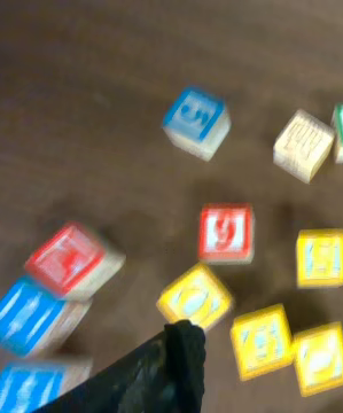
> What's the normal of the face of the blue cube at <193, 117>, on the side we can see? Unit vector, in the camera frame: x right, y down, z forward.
(-0.26, -0.27, -0.93)
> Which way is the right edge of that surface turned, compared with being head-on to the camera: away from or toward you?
toward me
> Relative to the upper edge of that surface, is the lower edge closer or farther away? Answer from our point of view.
closer
